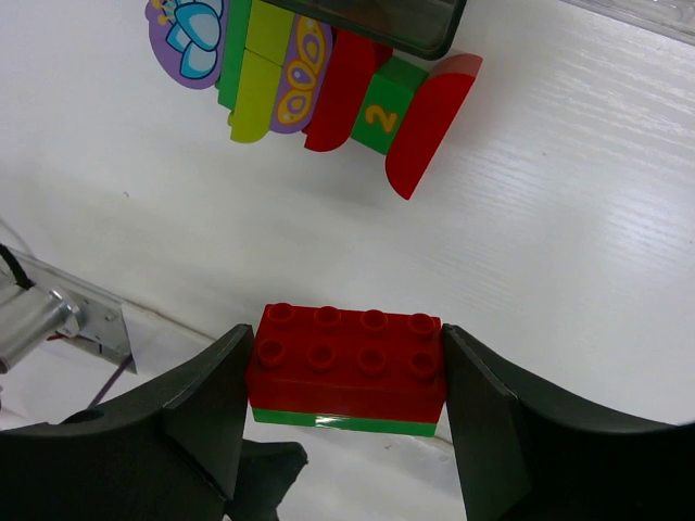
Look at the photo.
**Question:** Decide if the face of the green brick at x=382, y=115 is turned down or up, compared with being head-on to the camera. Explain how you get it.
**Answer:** Normal (right, down, forward): (-0.34, 0.60, -0.73)
Result: down

